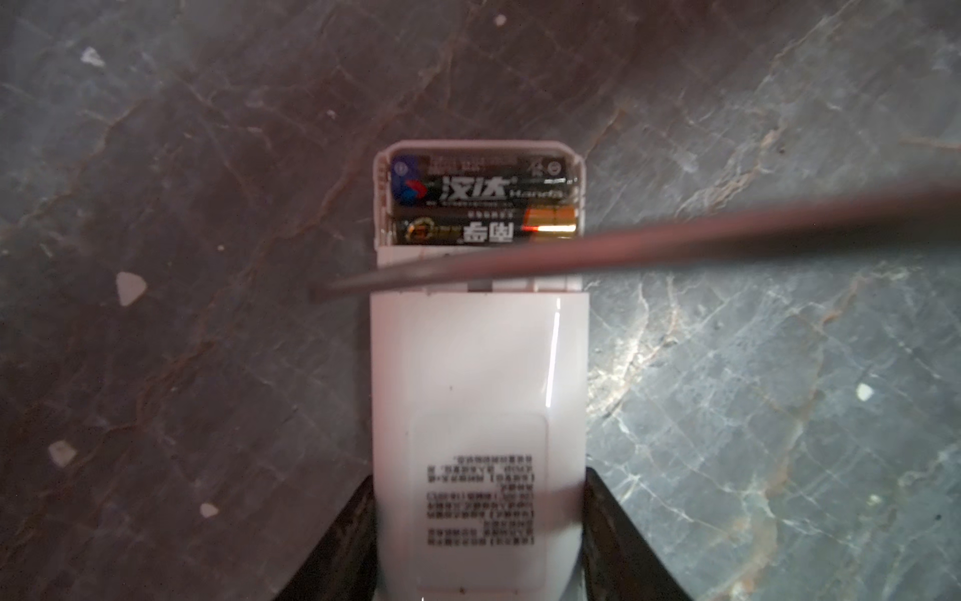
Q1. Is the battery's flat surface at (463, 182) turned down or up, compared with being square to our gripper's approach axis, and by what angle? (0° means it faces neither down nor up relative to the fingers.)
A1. up by 29 degrees

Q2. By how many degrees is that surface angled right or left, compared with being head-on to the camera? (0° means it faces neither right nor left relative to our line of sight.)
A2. left by 4 degrees

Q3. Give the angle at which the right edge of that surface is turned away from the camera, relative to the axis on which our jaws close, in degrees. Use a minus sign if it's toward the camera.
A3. -2

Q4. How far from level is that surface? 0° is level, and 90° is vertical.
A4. 5 degrees

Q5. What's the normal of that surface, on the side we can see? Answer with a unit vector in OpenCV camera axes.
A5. x=-0.01, y=-0.04, z=-1.00

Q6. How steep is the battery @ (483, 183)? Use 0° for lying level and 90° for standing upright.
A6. 2 degrees

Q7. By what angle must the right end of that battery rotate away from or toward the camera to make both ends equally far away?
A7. 0 degrees

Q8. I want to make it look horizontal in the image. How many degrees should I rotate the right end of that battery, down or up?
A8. 0 degrees

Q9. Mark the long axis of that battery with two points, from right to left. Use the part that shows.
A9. (576, 183) and (391, 182)

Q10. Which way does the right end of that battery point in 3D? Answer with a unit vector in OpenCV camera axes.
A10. x=1.00, y=0.01, z=0.00

